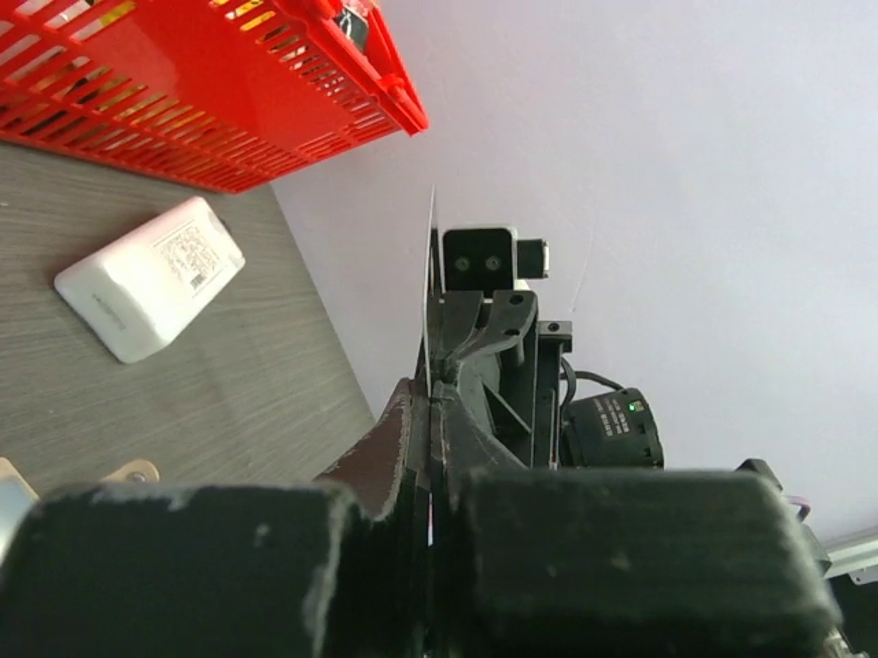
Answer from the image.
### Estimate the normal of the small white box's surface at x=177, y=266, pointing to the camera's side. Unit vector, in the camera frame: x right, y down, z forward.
(0.90, -0.38, -0.23)

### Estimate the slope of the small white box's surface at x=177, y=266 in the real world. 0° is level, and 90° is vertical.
1°

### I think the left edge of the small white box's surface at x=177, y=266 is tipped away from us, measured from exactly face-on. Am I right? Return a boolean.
False

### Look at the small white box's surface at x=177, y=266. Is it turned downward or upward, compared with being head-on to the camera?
Up

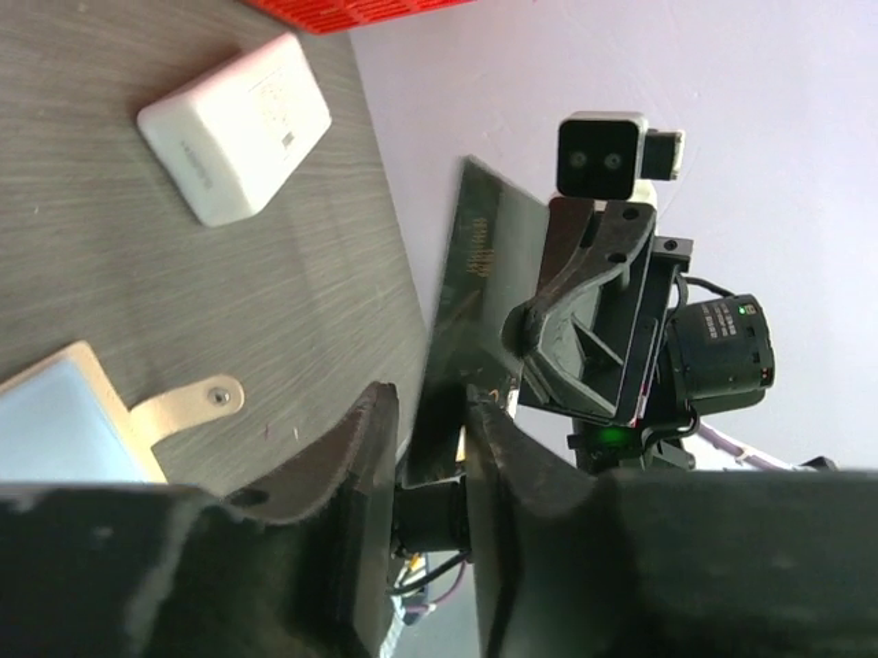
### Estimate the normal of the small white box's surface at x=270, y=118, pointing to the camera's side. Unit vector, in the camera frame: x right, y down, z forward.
(0.94, -0.16, -0.31)

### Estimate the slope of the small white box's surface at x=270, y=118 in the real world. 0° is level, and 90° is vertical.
2°

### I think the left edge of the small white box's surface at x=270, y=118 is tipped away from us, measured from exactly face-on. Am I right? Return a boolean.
False

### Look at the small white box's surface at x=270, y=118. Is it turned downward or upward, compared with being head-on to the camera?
Up

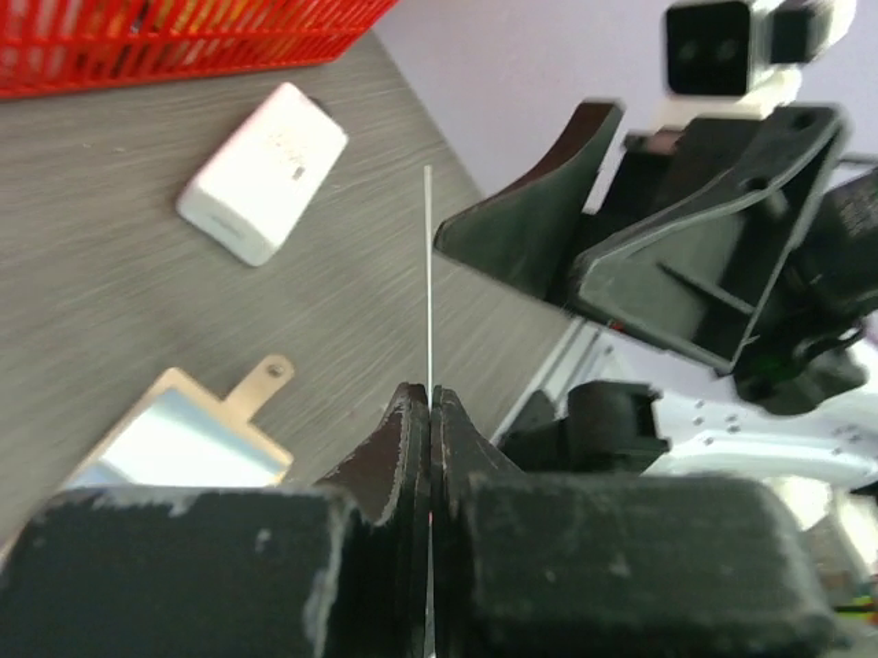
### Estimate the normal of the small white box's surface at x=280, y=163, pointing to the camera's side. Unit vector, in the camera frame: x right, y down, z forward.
(0.67, -0.36, -0.65)

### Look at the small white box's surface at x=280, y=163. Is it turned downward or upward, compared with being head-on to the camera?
Up

